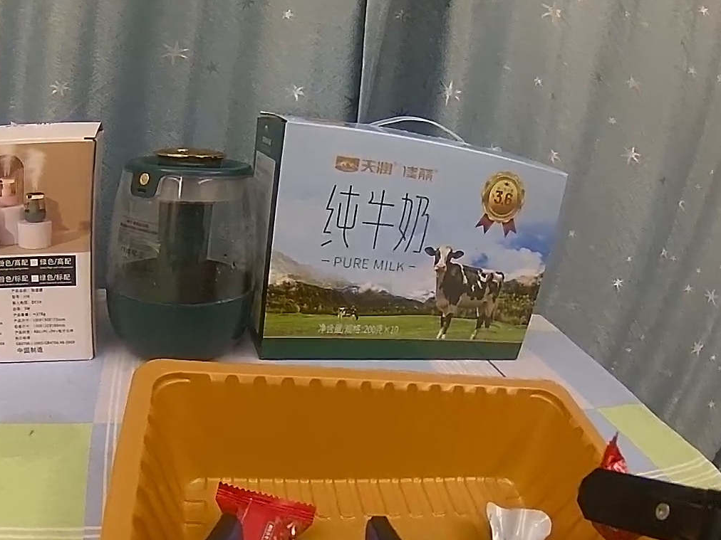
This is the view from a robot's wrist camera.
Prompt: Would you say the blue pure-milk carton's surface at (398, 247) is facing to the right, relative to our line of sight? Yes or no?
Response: yes

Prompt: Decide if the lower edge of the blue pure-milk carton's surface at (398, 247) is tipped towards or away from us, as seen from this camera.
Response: away

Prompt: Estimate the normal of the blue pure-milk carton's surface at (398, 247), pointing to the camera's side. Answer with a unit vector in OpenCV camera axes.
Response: (0.33, 0.31, -0.89)

